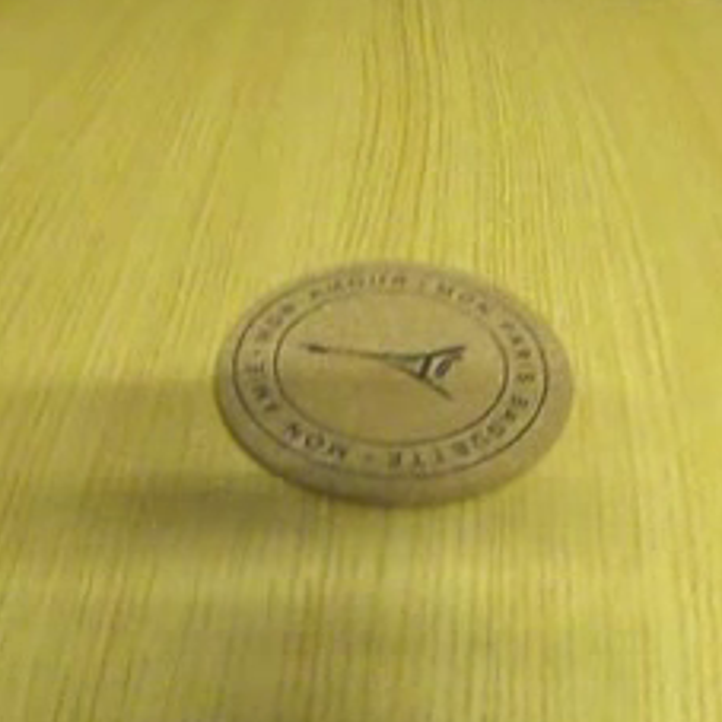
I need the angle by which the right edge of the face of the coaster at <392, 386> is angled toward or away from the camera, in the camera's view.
Away from the camera by 2°
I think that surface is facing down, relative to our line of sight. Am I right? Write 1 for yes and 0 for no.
0
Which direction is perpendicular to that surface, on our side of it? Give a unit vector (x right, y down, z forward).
(0.00, -0.73, -0.68)
